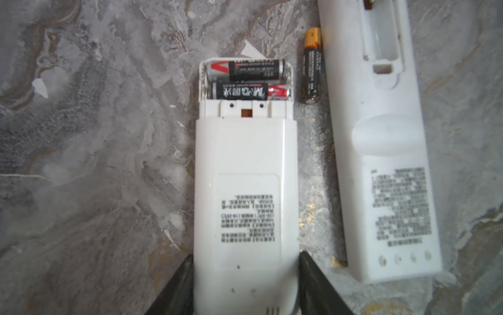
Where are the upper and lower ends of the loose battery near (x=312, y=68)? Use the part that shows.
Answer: (x=314, y=27) and (x=309, y=104)
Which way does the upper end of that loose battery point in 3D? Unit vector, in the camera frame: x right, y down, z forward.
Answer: [0.10, -0.99, 0.11]
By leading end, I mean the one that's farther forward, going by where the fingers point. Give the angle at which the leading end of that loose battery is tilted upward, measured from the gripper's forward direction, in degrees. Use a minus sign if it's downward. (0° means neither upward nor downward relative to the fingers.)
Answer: 59
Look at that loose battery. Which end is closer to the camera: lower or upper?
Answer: the lower end
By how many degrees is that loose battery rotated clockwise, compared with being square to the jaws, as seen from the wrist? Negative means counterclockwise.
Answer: 7
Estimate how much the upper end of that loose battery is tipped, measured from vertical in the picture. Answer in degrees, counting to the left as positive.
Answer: -4
